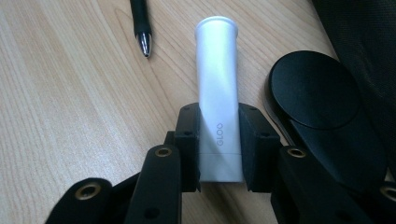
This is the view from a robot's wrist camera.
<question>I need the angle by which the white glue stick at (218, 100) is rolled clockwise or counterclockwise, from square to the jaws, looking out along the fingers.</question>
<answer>1 degree counterclockwise</answer>
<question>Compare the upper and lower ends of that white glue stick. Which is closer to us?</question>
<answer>lower</answer>
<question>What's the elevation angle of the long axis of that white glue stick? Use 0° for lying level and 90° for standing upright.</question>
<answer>13 degrees</answer>
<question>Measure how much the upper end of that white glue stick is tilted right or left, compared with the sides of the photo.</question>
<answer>2 degrees left</answer>
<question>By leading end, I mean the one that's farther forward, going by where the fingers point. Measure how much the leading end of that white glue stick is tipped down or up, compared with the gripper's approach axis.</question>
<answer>61 degrees up</answer>
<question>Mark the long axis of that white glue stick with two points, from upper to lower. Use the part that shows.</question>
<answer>(216, 16) and (221, 181)</answer>
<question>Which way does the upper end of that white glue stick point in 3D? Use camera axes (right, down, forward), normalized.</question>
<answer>x=-0.01, y=-0.98, z=0.19</answer>
